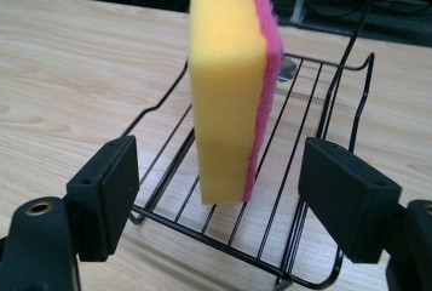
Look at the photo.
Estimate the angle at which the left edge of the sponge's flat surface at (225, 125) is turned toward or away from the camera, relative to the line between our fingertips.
7 deg away

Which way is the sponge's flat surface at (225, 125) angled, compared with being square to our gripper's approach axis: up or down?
Down

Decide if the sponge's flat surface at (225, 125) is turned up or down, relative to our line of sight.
Down

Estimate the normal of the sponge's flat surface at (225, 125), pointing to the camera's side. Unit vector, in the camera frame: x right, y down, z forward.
x=-0.08, y=0.79, z=-0.61

